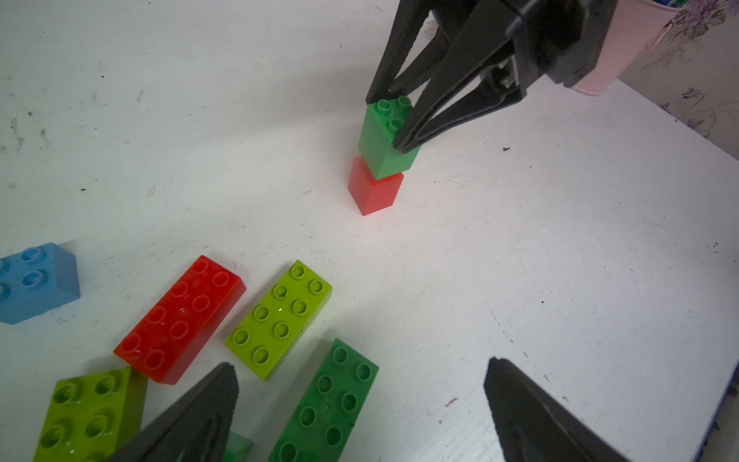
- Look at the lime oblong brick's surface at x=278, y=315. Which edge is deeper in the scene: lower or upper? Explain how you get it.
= Normal (right, down, forward): [0.17, -0.51, -0.84]
Result: upper
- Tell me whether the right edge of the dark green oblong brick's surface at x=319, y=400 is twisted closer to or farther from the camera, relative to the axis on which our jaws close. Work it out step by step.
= Normal (right, down, forward): [0.18, -0.52, -0.83]
Line between the fingertips: [1.00, 0.00, 0.01]
Result: farther
